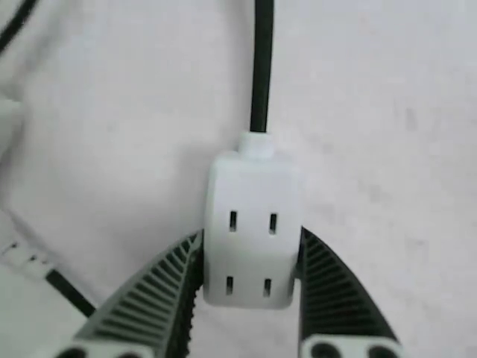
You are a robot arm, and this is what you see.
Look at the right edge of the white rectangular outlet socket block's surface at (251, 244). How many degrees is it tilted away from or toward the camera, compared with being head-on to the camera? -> toward the camera by 2°
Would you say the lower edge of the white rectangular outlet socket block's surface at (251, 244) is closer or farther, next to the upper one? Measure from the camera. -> farther
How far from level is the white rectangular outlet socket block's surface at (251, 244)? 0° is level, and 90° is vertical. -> 11°
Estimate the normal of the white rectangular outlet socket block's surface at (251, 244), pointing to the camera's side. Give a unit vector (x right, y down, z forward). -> x=-0.06, y=0.15, z=-0.99
